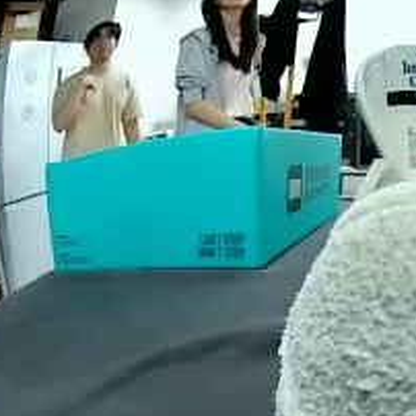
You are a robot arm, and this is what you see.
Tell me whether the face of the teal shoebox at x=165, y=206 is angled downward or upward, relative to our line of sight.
Down.

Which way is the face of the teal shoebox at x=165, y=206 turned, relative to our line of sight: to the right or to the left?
Left.

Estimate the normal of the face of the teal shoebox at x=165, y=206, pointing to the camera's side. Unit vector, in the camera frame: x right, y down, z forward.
[-0.46, 0.15, -0.87]

